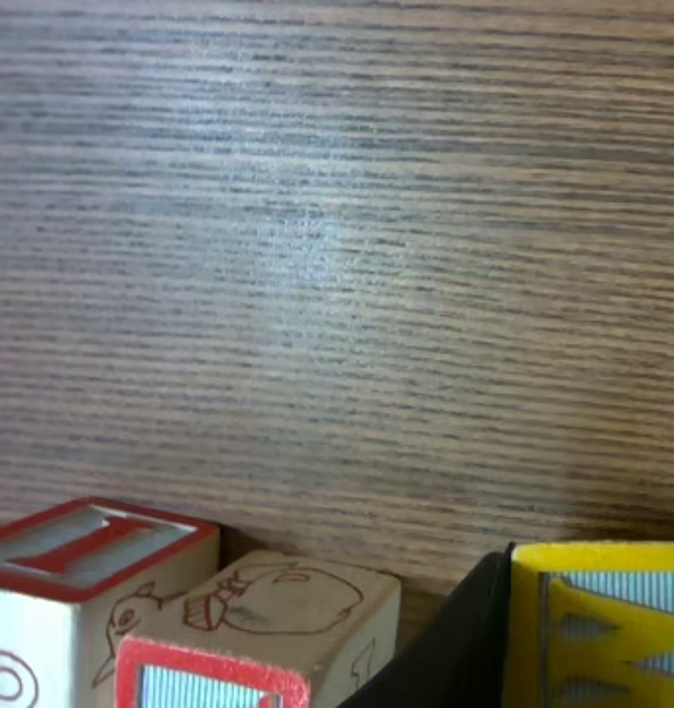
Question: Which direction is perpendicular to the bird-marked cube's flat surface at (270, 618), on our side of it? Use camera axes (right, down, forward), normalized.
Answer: x=0.09, y=-0.98, z=-0.19

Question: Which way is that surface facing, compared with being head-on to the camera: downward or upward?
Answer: Upward.

